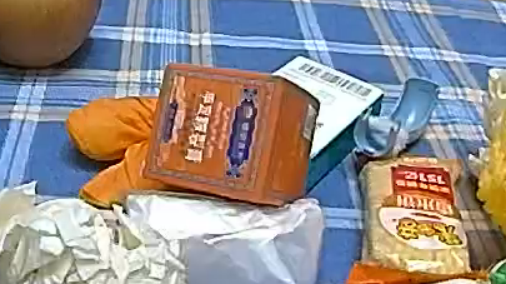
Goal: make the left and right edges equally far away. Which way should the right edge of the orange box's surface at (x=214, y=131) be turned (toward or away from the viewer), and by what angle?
Turn it 19° away from the viewer

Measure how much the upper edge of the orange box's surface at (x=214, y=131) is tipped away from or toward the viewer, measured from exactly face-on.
11° away from the viewer

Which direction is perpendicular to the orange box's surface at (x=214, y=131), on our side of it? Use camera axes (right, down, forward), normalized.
x=-0.27, y=-0.16, z=-0.95

